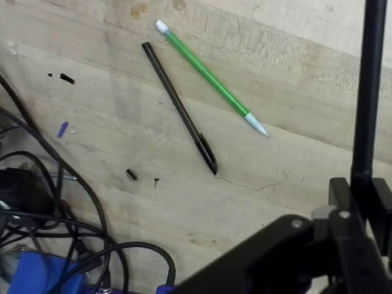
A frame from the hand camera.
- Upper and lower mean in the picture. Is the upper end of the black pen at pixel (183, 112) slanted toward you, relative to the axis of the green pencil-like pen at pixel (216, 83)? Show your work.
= Ends: upper (143, 43); lower (218, 173)
Axis, lower to upper (right, down, forward): x=-0.47, y=-0.86, z=-0.19
Other ends: upper (156, 22); lower (267, 136)
Other axis, lower to upper: x=-0.71, y=-0.70, z=-0.02
Result: Yes.
